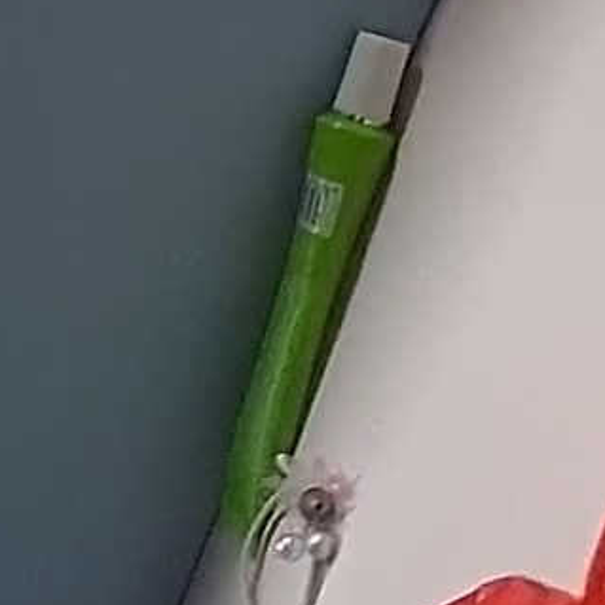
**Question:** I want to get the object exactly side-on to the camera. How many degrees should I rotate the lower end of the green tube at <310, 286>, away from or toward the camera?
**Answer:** Turn it toward the camera by 12°.

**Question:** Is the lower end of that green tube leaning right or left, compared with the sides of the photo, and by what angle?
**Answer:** Left by 17°.

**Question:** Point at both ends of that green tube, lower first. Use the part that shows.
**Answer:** <237, 535> and <389, 38>

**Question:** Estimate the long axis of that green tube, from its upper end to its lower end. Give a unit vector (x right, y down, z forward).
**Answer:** [-0.28, 0.93, 0.21]

